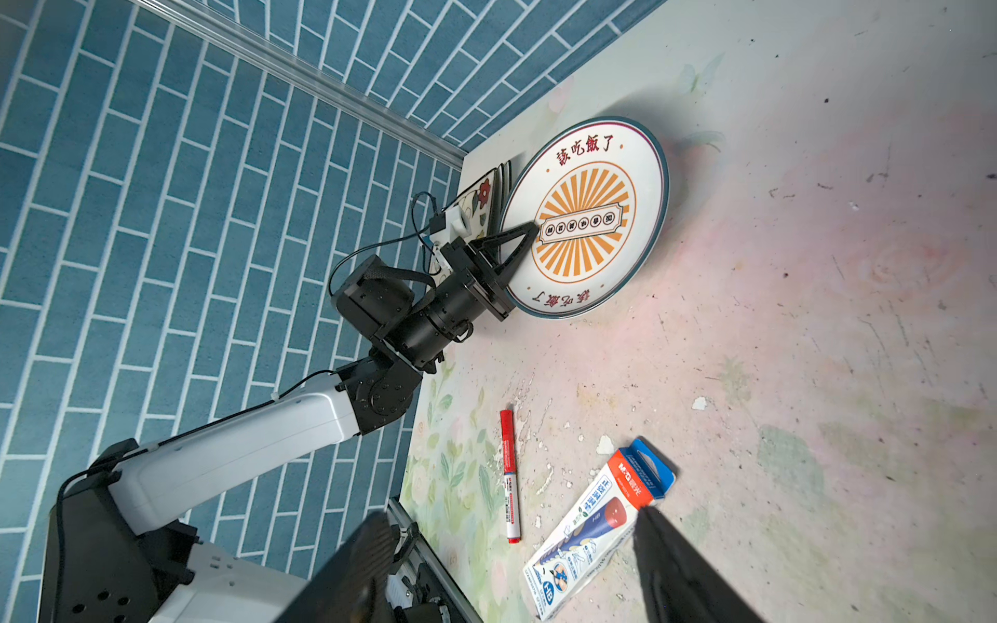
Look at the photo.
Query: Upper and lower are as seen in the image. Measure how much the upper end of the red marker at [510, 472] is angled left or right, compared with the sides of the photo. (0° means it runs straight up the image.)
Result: left by 3 deg
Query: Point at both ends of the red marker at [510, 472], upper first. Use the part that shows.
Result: [506, 410] and [514, 543]
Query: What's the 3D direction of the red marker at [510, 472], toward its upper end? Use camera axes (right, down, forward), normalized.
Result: [-0.05, -0.89, 0.46]
